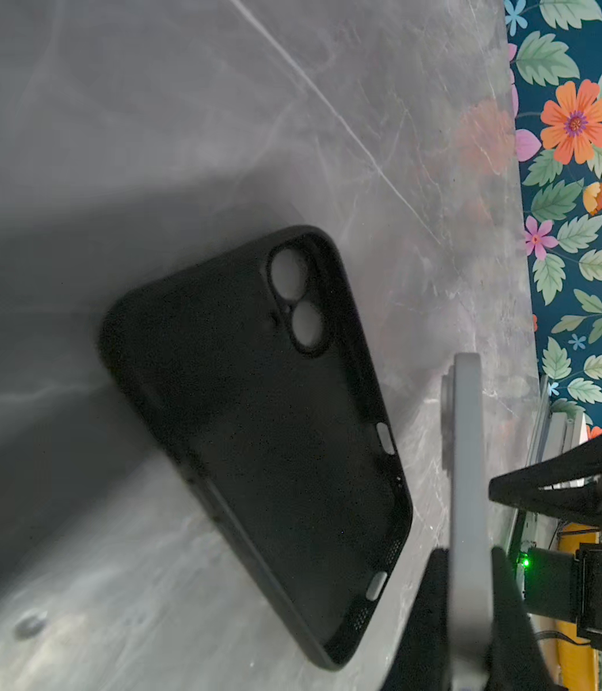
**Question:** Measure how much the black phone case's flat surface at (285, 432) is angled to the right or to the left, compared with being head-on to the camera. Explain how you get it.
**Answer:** Normal (right, down, forward): x=0.73, y=0.01, z=-0.68
Result: 46 degrees right

